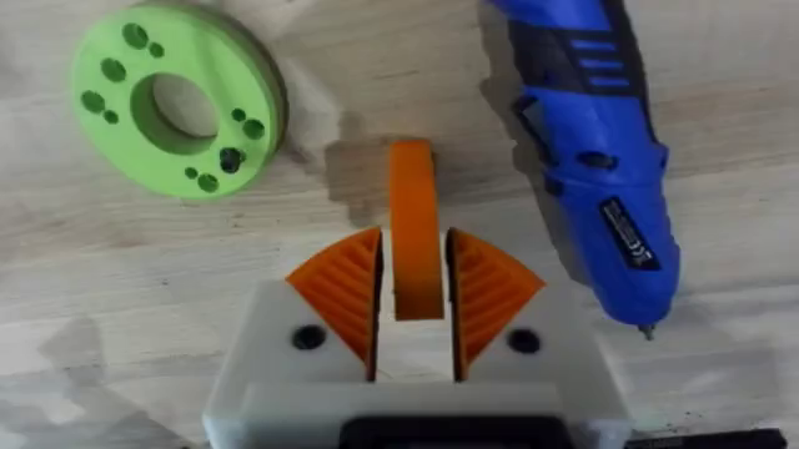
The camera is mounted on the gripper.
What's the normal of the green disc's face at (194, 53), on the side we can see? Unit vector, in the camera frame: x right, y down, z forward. (0.01, 0.54, -0.84)
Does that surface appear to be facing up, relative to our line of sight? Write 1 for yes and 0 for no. 0
